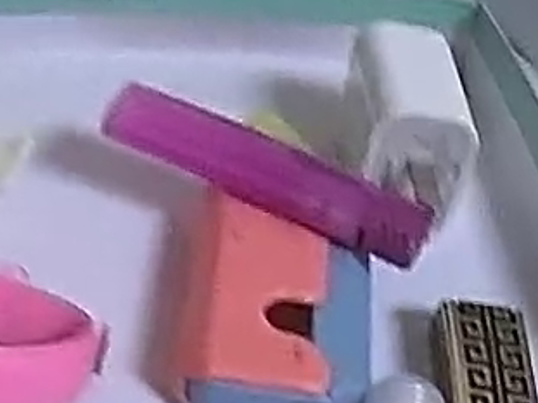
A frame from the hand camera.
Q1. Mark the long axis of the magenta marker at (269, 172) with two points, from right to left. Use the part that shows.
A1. (426, 249) and (107, 103)

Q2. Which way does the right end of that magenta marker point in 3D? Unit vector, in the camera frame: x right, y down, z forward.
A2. x=0.90, y=0.41, z=-0.18

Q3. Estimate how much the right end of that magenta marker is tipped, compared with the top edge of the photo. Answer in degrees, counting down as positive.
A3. 25

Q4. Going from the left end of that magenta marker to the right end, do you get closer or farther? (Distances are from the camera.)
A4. closer

